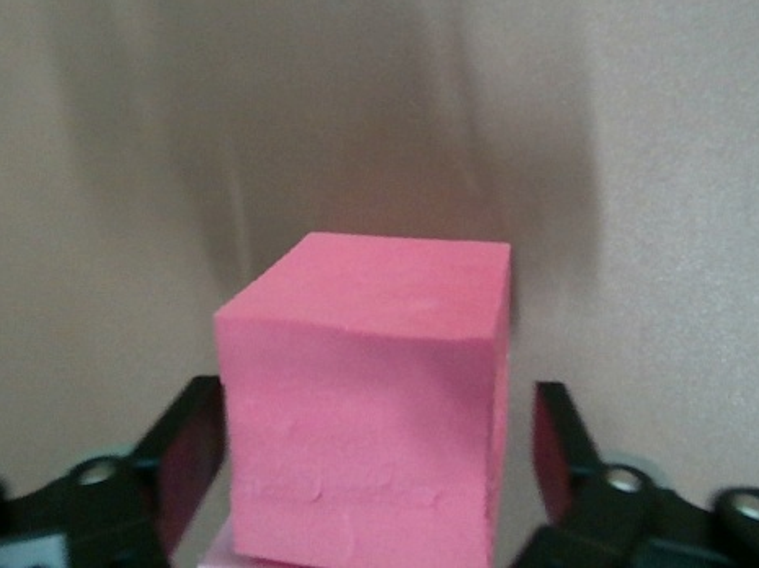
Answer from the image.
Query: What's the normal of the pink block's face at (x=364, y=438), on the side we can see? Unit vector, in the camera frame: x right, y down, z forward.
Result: x=-0.24, y=0.36, z=-0.90
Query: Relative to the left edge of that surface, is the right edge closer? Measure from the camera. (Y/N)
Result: Y
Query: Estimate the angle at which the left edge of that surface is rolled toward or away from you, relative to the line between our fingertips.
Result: 10 degrees away from me.
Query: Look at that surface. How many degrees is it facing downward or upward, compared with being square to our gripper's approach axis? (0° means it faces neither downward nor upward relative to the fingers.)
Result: 7 degrees downward.
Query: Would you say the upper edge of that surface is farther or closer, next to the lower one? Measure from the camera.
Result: Closer.
